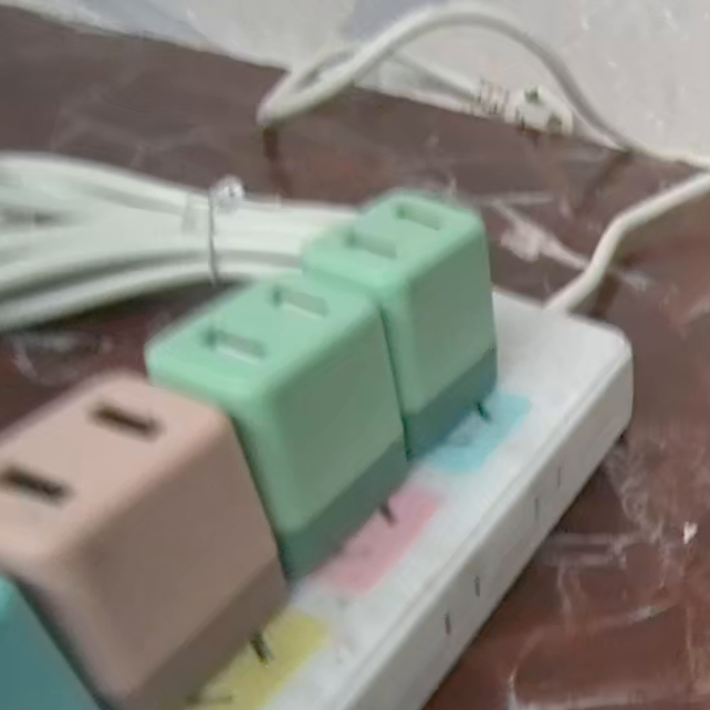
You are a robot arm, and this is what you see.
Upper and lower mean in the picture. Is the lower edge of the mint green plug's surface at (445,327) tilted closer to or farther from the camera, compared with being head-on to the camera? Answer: farther from the camera
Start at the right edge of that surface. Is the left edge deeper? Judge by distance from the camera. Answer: nope
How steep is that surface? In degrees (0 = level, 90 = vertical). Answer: 87 degrees
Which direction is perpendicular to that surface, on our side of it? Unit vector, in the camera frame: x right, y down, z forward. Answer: [0.77, 0.22, -0.60]
